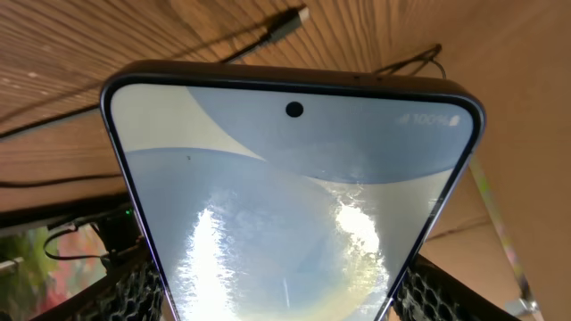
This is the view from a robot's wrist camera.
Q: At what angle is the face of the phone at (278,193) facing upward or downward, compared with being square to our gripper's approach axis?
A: Down by 6 deg
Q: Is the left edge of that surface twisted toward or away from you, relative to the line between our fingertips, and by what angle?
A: 0 deg
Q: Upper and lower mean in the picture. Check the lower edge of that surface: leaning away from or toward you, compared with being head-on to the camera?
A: Away
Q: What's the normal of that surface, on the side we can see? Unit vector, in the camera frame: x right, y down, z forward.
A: (-0.01, 0.53, -0.85)
